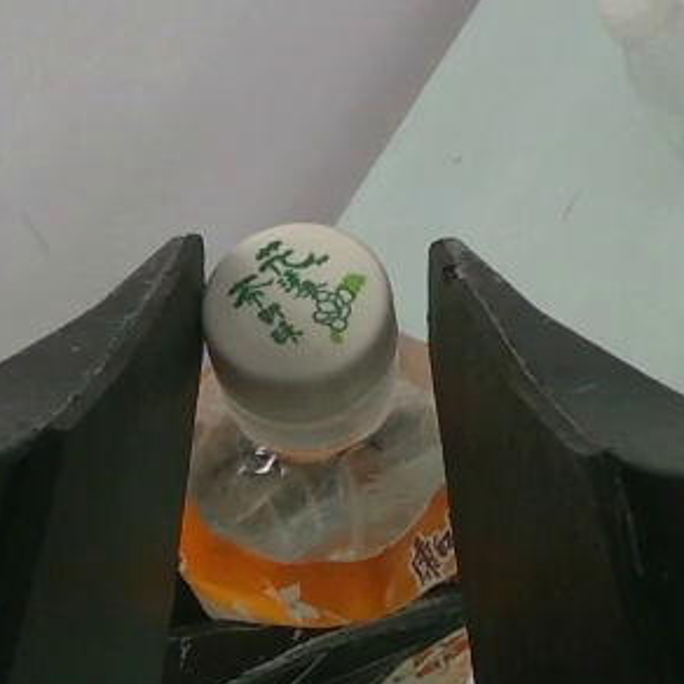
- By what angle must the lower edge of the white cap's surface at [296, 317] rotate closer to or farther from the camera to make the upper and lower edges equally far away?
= turn it farther from the camera by 27 deg
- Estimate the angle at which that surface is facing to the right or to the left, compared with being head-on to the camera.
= left by 3 deg
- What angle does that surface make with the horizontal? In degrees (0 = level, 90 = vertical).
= 42 deg
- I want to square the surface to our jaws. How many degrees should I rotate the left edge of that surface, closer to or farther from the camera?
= turn it closer to the camera by 1 deg
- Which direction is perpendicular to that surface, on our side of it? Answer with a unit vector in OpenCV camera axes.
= (-0.01, -0.43, -0.90)
